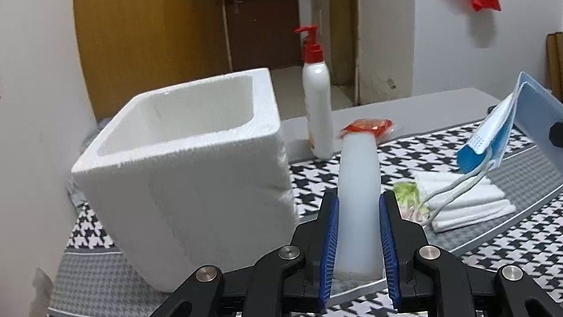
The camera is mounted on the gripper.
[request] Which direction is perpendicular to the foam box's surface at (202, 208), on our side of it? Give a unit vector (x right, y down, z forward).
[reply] (0.13, 0.52, -0.84)
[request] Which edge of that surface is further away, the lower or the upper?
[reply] lower
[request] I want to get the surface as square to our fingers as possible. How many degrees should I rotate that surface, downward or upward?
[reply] turn it up by 12°
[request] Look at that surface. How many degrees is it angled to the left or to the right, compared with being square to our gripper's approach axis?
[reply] right by 21°
